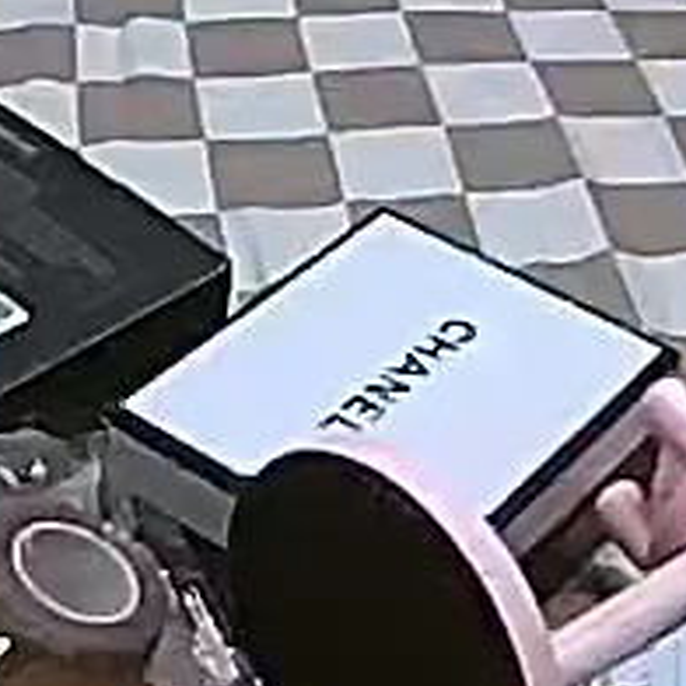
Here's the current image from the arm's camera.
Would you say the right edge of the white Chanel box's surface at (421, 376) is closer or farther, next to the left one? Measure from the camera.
farther
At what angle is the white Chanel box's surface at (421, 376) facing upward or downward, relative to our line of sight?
up by 51 degrees
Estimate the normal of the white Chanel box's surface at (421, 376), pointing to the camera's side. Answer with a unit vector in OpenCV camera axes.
(0.08, -0.78, -0.62)
